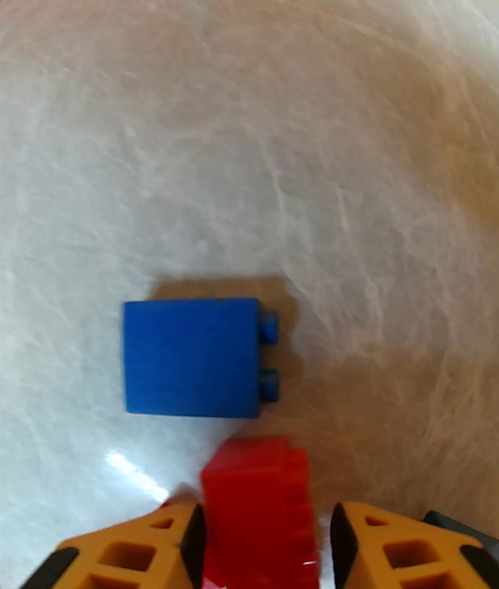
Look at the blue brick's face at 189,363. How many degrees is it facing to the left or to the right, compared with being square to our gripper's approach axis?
To the left by 9 degrees

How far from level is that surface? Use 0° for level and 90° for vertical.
1 degree

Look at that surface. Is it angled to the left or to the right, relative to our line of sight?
To the left

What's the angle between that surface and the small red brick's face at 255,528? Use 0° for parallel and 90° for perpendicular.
5 degrees

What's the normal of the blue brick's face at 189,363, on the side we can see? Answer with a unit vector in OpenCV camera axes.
(-0.16, -0.12, -0.98)

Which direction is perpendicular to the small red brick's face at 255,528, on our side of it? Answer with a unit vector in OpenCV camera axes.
(-0.09, -0.07, -0.99)

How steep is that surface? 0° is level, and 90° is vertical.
3 degrees

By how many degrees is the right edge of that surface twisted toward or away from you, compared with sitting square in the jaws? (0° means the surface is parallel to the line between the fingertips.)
Toward me by 4 degrees

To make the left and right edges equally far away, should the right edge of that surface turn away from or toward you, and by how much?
Turn it away from me by 5 degrees

